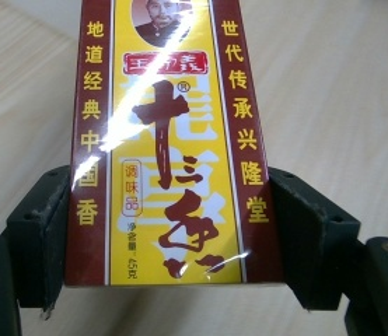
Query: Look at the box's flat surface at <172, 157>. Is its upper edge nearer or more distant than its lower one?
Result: more distant
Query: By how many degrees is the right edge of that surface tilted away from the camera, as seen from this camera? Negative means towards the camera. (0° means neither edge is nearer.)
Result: 7
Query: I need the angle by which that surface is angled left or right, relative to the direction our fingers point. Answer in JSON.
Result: {"direction": "right", "degrees": 1}
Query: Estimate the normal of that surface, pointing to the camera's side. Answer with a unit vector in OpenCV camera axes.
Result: [0.17, -0.34, -0.93]
